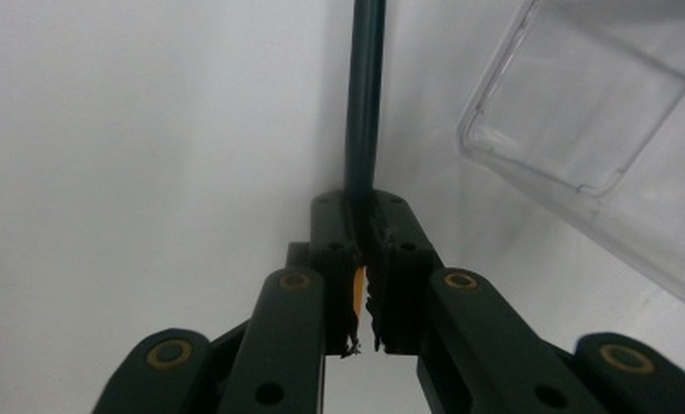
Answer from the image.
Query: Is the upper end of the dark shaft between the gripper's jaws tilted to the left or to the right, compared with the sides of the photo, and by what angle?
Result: 4° right
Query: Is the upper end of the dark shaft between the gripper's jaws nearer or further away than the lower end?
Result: nearer
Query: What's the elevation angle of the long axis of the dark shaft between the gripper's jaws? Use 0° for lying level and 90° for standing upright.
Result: 2°
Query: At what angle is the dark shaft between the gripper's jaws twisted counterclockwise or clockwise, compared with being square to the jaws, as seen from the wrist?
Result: 1° CW
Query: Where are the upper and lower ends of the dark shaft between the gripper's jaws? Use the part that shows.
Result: <371, 0> and <356, 204>
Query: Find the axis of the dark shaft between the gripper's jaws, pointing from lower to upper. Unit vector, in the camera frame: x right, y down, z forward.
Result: x=0.05, y=-0.92, z=-0.39
